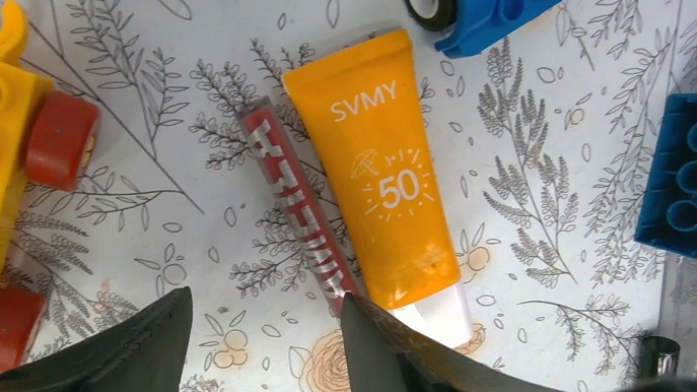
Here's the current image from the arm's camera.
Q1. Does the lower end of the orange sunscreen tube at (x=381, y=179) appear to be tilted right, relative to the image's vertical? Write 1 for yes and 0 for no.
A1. 1

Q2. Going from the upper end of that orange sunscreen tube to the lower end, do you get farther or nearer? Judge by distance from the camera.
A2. farther

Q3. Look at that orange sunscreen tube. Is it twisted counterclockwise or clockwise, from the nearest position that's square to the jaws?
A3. counterclockwise

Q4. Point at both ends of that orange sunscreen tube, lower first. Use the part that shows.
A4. (x=418, y=304) and (x=341, y=50)

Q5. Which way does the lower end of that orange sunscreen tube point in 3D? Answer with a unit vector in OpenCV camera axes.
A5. x=0.31, y=0.93, z=0.21

